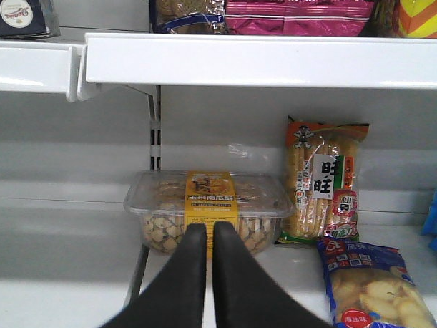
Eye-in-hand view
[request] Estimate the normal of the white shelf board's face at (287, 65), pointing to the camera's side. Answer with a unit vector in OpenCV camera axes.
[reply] (0.03, 0.20, -0.98)
